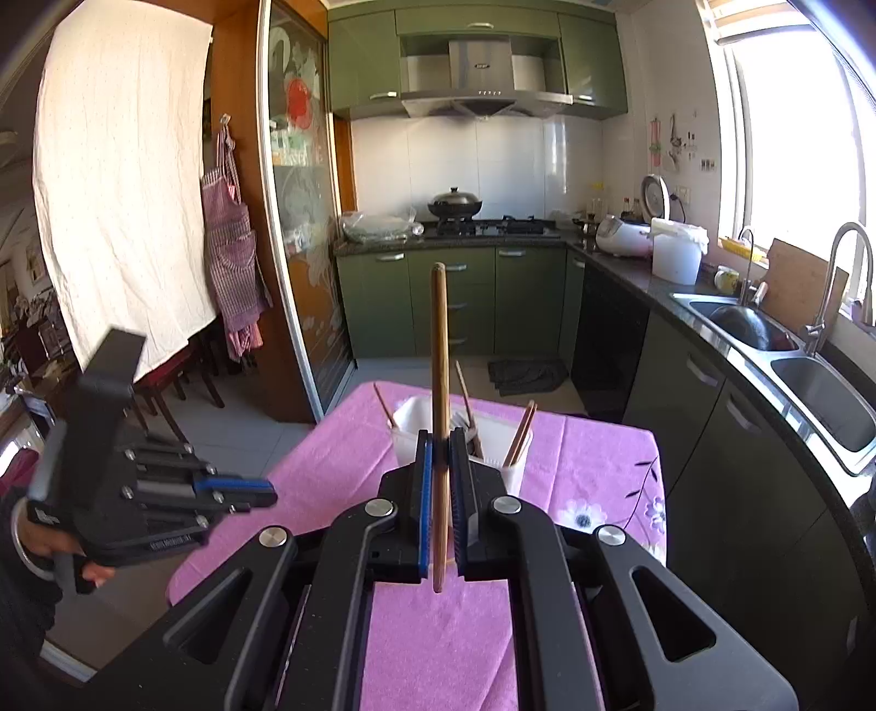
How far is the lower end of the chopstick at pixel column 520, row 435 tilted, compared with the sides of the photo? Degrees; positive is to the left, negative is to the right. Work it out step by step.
Ends: lower column 507, row 469; upper column 533, row 400
Result: 21
